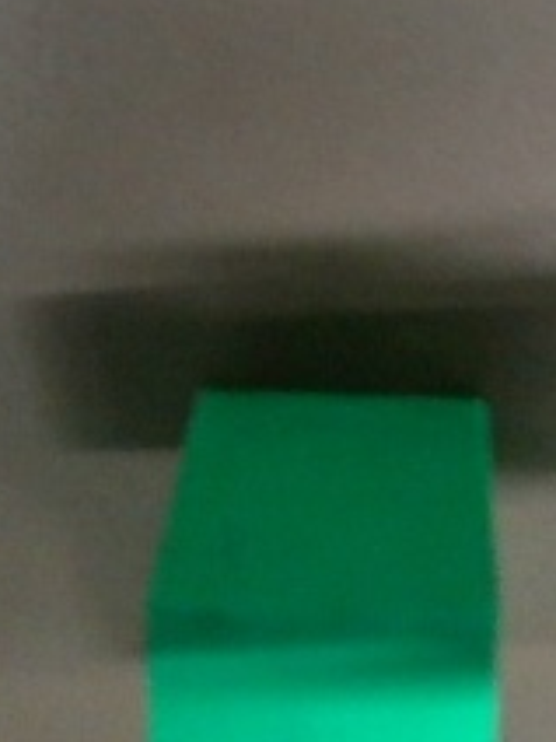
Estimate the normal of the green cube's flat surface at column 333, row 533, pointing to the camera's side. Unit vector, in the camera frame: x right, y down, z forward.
x=-0.01, y=-0.84, z=-0.54
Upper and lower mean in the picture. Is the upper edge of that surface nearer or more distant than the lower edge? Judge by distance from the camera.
More distant
